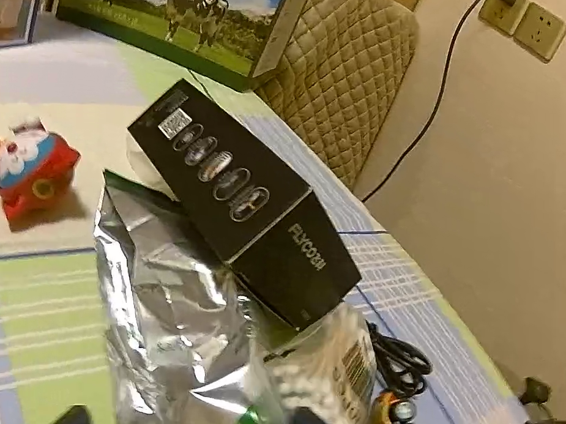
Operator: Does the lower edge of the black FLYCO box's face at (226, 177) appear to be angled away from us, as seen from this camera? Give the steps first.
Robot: Normal (right, down, forward): [-0.27, -0.52, -0.81]
Result: No.
